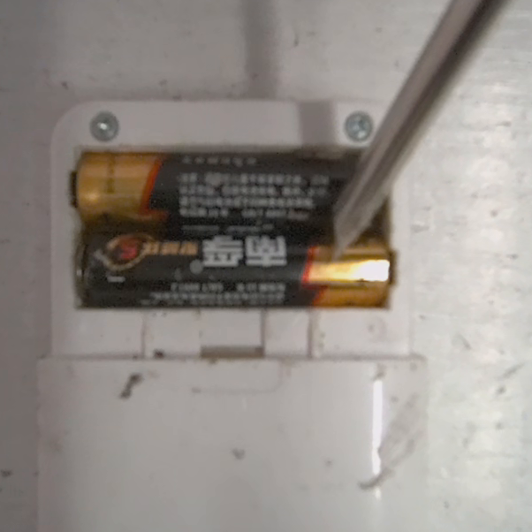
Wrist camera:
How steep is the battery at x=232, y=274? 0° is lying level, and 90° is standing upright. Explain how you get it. Ends: right x=392, y=282; left x=78, y=267
Axis, left to right (right, down, forward): x=0.99, y=0.04, z=0.11
Up: x=0.07, y=0.03, z=-1.00
Result: 2 degrees
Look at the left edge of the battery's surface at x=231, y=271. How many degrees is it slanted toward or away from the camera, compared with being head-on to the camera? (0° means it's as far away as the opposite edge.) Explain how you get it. Normal (right, down, forward): x=0.12, y=-0.24, z=-0.96
Result: 4 degrees toward
